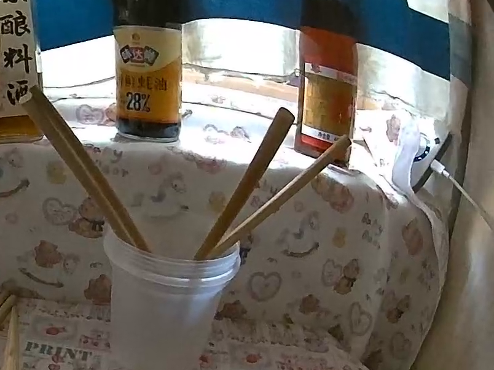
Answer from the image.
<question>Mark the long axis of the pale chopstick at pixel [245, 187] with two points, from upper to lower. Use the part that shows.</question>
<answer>[288, 110] and [196, 261]</answer>
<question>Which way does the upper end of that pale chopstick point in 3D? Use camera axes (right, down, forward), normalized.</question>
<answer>(0.41, -0.60, -0.69)</answer>
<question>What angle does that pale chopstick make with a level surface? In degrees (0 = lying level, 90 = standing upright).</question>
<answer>54 deg</answer>
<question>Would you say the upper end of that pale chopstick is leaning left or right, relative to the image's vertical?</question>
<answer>Right</answer>
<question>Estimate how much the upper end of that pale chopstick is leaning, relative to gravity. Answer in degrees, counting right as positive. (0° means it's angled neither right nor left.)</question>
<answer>18</answer>
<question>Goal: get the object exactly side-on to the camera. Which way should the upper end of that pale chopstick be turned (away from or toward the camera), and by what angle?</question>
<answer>Turn it 47 deg away from the camera</answer>
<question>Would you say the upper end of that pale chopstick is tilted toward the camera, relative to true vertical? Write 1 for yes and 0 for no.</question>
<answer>1</answer>
